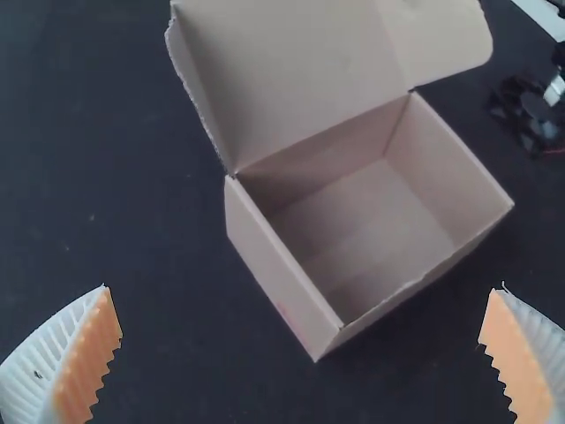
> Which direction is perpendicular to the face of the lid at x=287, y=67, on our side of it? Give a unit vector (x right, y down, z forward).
(0.46, 0.12, -0.88)
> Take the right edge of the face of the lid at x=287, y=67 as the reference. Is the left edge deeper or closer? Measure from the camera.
closer
